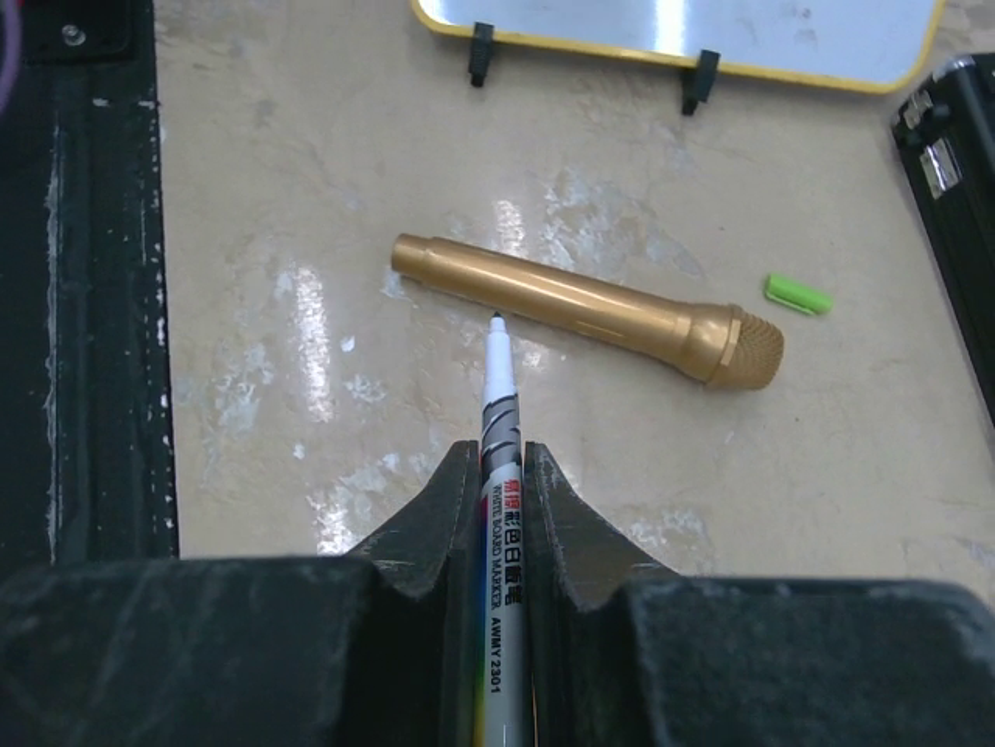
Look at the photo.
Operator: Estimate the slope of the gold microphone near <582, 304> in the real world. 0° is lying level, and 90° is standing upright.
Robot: 5°
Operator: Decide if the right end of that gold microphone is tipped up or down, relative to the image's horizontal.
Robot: down
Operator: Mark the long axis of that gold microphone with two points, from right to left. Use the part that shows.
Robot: <778, 365> and <393, 247>
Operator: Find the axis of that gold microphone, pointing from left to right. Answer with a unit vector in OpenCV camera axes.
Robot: (0.94, 0.31, -0.16)
